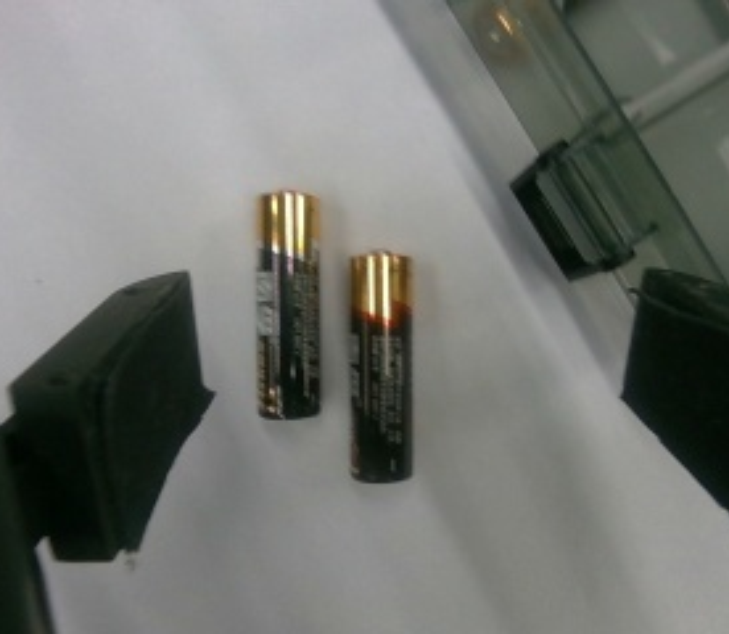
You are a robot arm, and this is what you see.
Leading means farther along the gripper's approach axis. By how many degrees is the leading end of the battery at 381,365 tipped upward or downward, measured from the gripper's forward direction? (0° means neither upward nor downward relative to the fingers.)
Upward by 74 degrees
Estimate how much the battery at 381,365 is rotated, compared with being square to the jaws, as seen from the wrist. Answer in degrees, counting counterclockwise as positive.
0
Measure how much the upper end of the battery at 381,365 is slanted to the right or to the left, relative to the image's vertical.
To the right by 1 degree
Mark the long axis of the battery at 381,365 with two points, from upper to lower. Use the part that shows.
382,252 and 379,482
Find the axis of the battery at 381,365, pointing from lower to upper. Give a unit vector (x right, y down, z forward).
(0.01, -1.00, -0.03)
